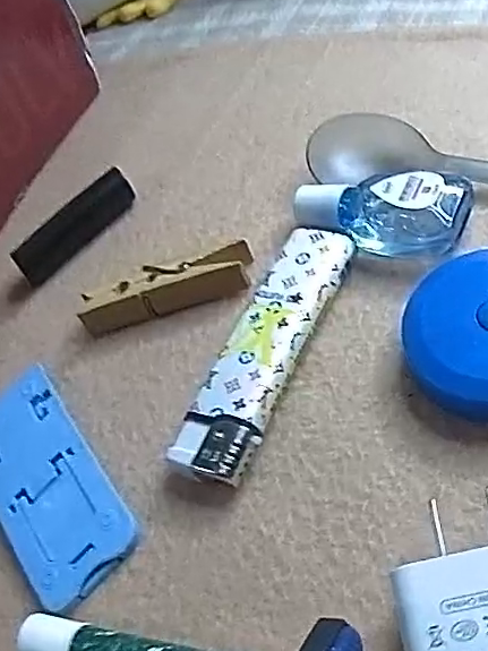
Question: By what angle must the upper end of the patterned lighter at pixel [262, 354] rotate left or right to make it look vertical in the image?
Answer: Turn it 27° left.

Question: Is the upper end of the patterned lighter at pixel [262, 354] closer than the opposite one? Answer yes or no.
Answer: No.

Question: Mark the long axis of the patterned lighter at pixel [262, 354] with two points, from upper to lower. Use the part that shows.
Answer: [332, 228] and [199, 483]

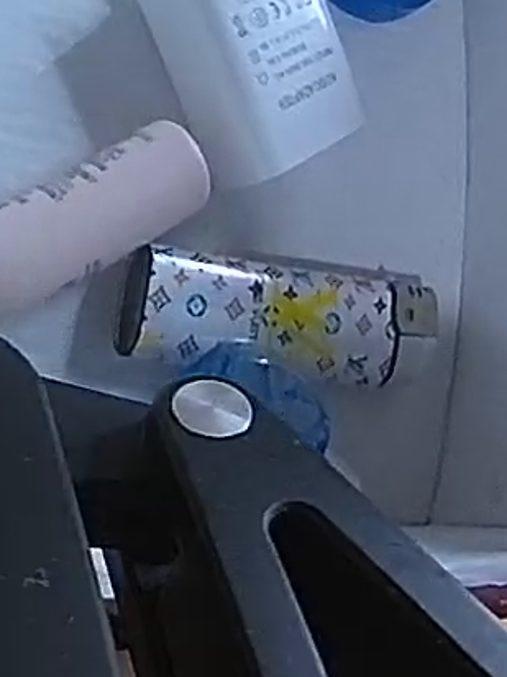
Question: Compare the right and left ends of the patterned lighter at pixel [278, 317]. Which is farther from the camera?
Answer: The right end.

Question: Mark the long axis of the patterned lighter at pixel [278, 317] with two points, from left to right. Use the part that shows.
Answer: [120, 287] and [436, 342]

